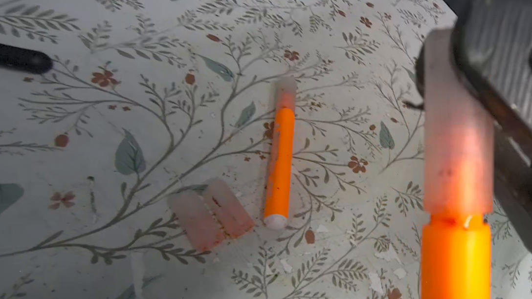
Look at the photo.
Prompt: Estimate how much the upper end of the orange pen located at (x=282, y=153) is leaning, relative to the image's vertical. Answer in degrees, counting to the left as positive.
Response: -4

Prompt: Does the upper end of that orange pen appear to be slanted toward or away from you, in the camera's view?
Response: Away.

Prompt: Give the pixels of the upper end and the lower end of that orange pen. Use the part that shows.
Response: (x=287, y=75) and (x=276, y=230)

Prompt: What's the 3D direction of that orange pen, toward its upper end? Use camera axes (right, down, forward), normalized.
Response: [0.08, -0.83, 0.56]

